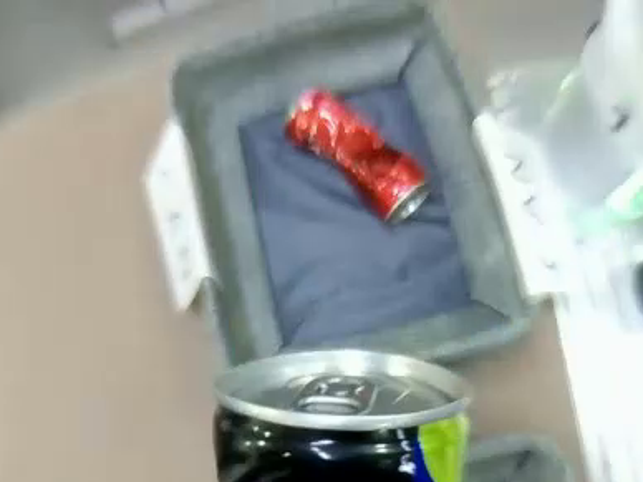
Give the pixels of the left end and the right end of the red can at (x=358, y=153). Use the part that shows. (x=297, y=101) and (x=418, y=207)
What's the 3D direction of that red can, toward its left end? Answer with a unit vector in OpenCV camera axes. x=-0.66, y=-0.67, z=0.34
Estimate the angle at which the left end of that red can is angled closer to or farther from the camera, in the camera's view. Farther by 23°.
